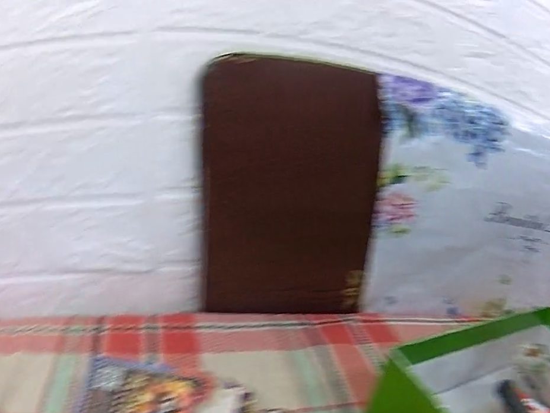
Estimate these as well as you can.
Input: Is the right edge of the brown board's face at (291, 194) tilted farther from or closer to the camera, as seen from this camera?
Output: Farther
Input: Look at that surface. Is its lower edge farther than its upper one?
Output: Yes
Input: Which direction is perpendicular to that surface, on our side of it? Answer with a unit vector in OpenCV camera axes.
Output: (0.22, 0.27, -0.94)
